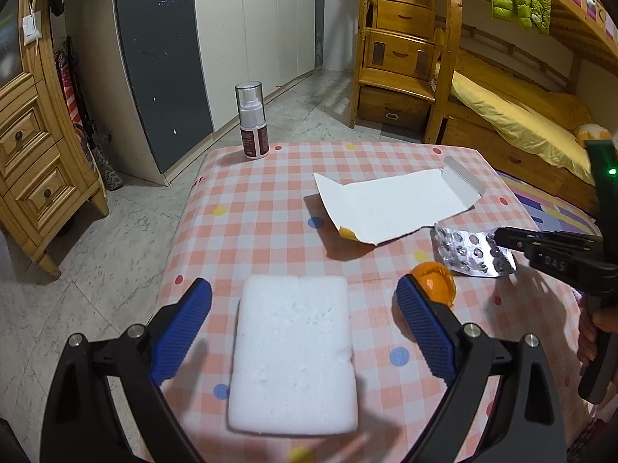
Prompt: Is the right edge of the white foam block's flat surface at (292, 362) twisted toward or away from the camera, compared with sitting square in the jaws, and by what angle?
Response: 0 degrees

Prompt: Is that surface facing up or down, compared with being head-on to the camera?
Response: up

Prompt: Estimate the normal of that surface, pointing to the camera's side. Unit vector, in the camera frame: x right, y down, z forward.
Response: x=0.03, y=-0.64, z=-0.77

